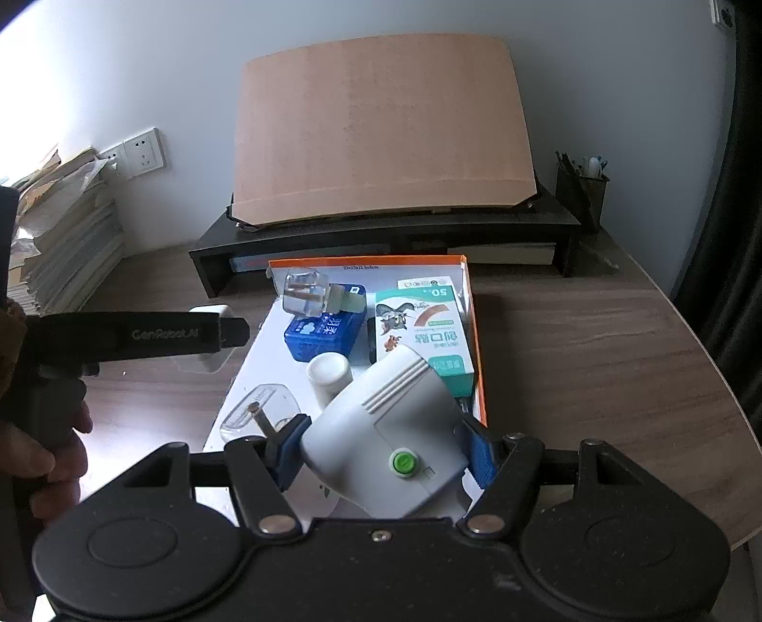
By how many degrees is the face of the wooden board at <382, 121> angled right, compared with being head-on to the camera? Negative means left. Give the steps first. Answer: Normal (right, down, forward): [-0.08, 0.08, -0.99]
Result: -5
